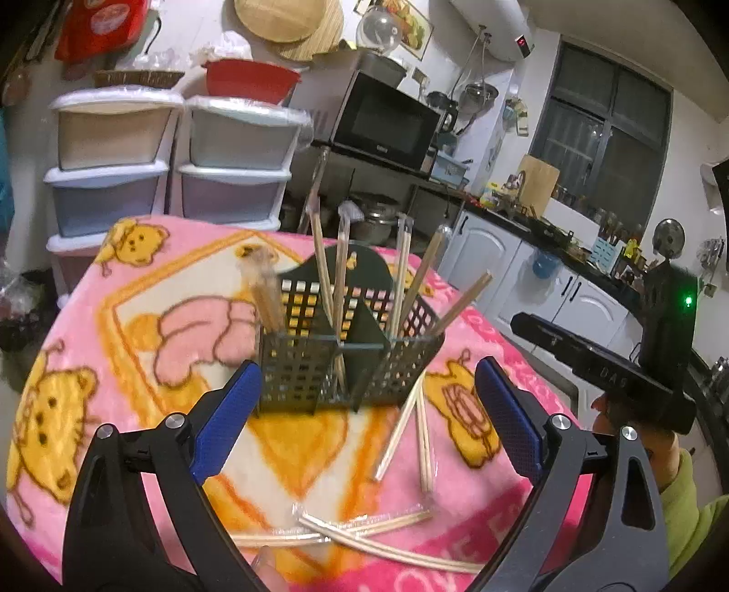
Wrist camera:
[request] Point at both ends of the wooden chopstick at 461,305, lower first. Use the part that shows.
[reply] 430,336 and 490,273
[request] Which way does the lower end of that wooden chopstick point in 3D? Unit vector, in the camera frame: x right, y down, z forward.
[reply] (-0.47, 0.67, 0.57)
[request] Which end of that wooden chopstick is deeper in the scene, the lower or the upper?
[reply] Lower
